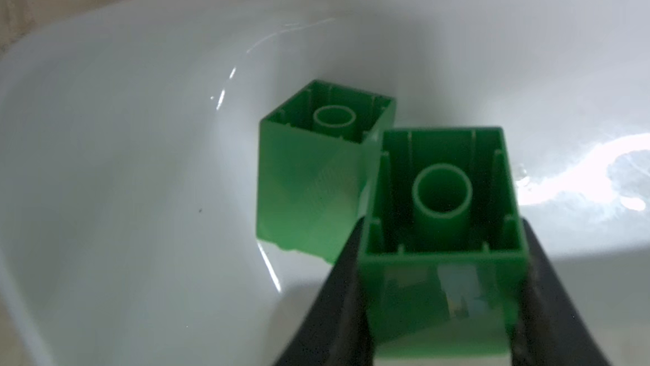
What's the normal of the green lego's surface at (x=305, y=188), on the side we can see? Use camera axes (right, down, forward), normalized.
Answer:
x=-0.39, y=0.52, z=-0.76
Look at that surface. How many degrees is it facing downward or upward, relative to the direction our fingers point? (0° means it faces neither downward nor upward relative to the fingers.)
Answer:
15° up
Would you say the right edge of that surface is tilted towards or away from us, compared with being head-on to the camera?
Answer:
Towards
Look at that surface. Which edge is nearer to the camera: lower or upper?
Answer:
Upper
